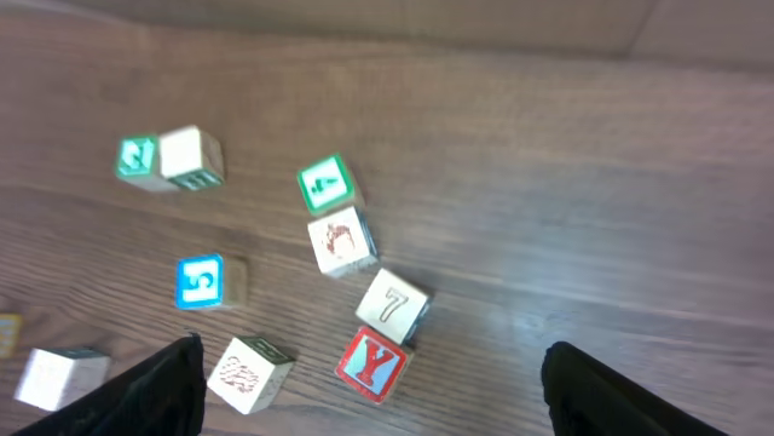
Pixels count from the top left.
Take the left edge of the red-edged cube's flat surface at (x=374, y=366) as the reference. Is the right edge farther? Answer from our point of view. No.
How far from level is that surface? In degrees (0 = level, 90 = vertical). 1°.
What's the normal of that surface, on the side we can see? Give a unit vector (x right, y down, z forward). [-0.20, -0.25, -0.95]
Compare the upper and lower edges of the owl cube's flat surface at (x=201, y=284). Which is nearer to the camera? Lower.
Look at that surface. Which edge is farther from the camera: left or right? Left.
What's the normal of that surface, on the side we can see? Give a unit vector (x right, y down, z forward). [-0.20, -0.27, -0.94]
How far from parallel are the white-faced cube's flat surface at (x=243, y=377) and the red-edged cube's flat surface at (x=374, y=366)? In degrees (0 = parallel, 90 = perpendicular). 2°.
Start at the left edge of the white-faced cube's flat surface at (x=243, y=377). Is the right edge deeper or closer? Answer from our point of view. Closer.
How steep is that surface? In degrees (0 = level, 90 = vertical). 1°.
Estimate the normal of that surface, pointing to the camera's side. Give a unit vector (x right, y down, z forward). [-0.19, -0.28, -0.94]
